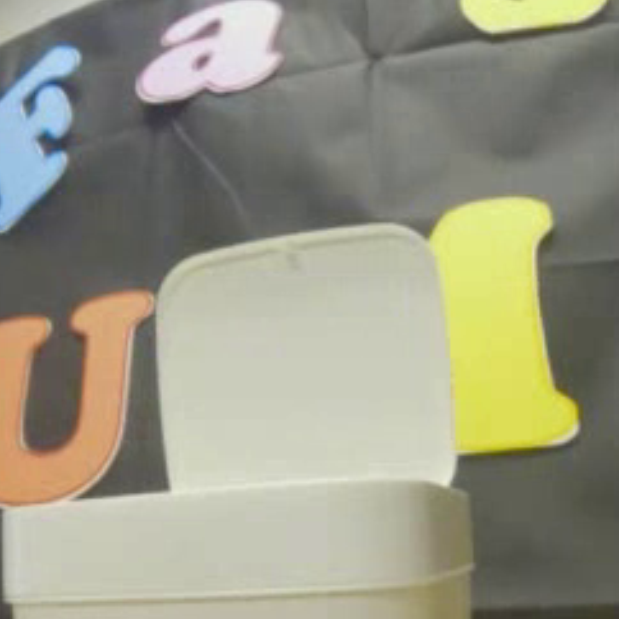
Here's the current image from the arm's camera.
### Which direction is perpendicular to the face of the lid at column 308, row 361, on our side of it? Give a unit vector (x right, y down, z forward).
[-0.34, -0.27, -0.90]

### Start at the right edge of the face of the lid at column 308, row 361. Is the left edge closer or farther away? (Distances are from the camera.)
Farther away

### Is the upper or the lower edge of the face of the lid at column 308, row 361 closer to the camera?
Lower

